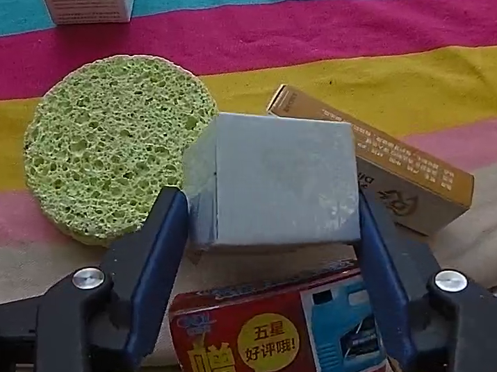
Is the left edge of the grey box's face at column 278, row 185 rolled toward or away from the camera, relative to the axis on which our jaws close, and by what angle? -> 16° toward
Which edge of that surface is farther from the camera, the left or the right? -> Right
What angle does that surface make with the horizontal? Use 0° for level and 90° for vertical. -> 16°
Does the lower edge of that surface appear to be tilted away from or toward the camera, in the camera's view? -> Toward
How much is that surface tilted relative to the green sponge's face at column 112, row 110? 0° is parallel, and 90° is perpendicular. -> 16°
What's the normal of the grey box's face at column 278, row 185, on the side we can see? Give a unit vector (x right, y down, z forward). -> (0.25, -0.17, -0.95)
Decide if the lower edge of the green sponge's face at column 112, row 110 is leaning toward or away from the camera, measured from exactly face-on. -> Toward
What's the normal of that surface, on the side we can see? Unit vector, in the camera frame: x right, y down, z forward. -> (0.06, -0.38, -0.92)
